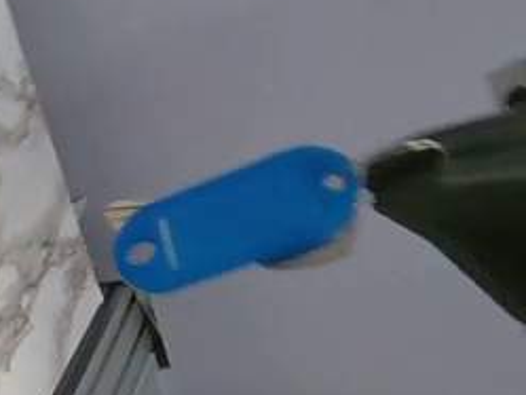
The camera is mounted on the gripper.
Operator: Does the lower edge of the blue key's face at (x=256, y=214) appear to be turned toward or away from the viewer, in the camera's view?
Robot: toward
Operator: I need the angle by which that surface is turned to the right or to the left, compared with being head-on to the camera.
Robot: right by 3°
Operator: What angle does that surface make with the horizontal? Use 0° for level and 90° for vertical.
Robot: 74°
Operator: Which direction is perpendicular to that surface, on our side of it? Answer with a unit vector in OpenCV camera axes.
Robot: x=0.06, y=-0.24, z=-0.97
